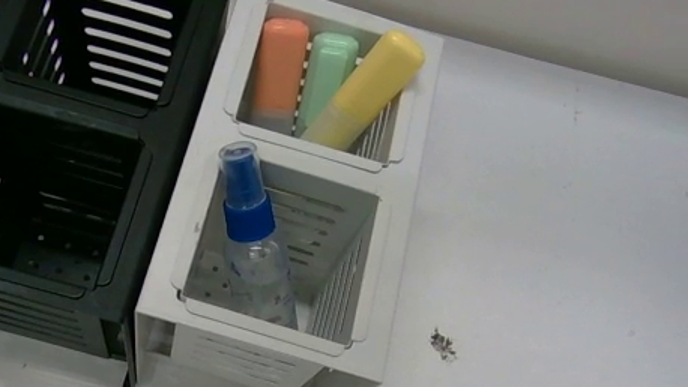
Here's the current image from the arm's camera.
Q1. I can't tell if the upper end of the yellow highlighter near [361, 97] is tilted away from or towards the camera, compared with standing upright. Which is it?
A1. away

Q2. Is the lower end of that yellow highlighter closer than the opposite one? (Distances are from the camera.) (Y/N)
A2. N

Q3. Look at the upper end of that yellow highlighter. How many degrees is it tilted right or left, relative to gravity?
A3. right by 20 degrees

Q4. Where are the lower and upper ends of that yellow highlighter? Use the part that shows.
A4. [315, 150] and [413, 39]

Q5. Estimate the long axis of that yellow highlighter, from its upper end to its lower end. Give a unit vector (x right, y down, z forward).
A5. [-0.66, 0.67, 0.35]

